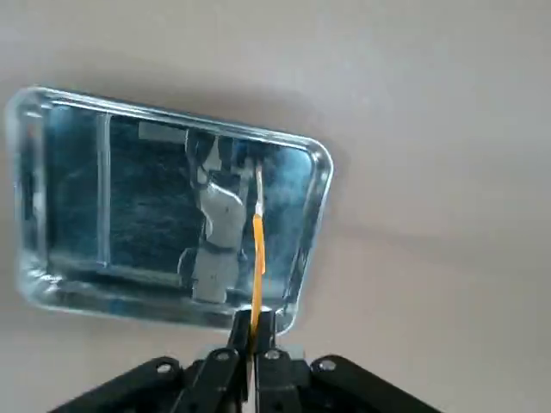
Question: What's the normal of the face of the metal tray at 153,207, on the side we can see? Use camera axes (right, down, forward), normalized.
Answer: x=0.05, y=0.33, z=-0.94

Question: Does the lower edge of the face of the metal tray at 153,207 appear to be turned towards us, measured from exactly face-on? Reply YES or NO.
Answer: NO

